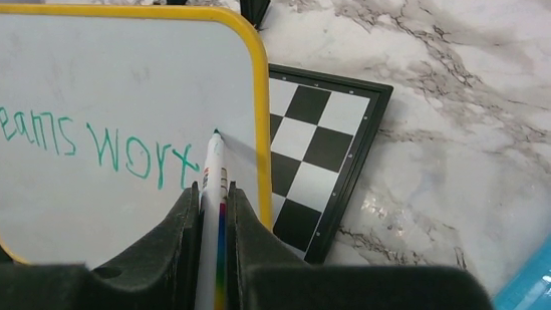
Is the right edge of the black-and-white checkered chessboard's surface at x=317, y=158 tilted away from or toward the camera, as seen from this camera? toward
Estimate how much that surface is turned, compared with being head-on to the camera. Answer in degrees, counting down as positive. -20
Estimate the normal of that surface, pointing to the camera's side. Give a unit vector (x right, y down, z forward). [-0.37, -0.33, -0.87]
